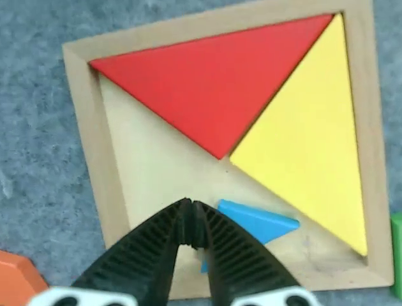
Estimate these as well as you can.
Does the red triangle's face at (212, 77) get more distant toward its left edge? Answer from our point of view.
yes
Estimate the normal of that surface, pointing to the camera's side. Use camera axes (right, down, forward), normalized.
[-0.19, 0.13, -0.97]
